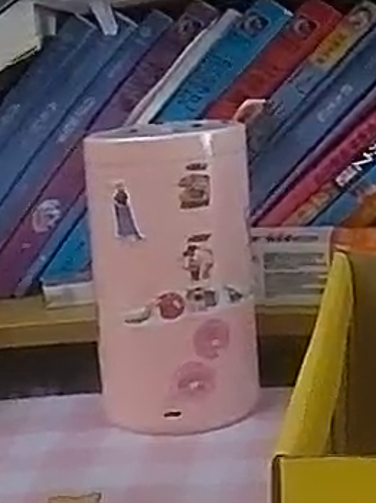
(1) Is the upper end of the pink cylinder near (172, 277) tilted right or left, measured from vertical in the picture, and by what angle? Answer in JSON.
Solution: {"direction": "left", "degrees": 5}
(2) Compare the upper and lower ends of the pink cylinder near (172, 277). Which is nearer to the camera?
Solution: The upper end
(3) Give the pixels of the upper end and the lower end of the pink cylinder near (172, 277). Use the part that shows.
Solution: (158, 123) and (188, 432)
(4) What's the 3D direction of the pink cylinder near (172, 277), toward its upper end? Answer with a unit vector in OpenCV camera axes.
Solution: x=-0.10, y=-0.98, z=-0.19
